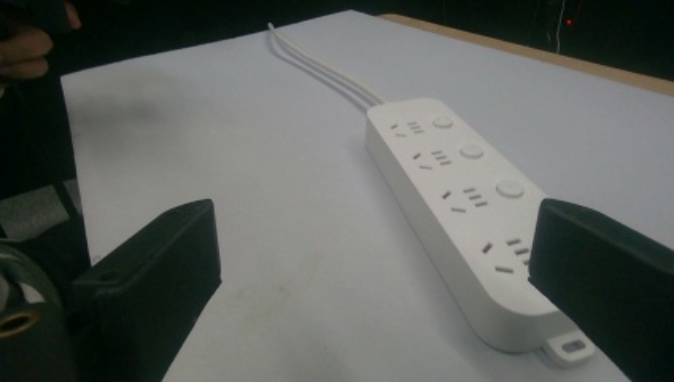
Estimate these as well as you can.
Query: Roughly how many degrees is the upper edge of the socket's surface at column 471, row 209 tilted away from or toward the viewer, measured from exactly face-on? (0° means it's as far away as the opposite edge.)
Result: 49 degrees away from the viewer
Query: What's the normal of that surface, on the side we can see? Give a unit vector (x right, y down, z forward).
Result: [-0.06, -0.77, -0.63]
